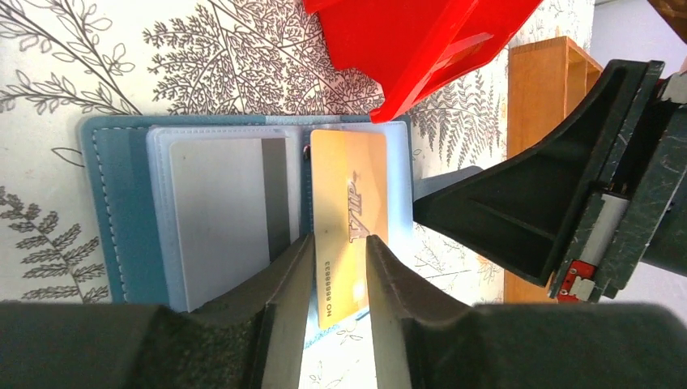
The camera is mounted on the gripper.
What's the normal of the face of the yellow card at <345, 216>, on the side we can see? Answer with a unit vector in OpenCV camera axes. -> x=0.74, y=0.06, z=-0.67
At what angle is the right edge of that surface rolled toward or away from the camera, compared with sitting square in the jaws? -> Away from the camera by 48 degrees.
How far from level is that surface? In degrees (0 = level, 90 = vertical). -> 2 degrees.
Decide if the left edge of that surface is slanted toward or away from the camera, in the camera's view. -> Toward the camera.
